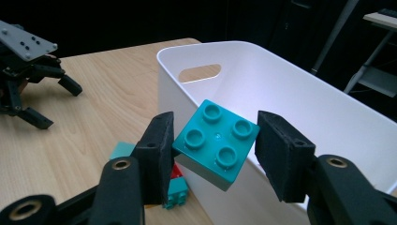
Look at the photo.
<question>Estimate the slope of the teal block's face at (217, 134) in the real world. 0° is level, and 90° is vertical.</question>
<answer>25 degrees</answer>
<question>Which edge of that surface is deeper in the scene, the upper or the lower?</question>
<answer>upper</answer>
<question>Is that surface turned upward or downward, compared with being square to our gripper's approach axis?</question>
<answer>up</answer>
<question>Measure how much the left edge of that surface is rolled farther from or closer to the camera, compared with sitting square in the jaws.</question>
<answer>3 degrees closer</answer>
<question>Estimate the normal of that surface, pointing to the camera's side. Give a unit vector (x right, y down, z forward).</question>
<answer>x=0.06, y=-0.44, z=-0.90</answer>
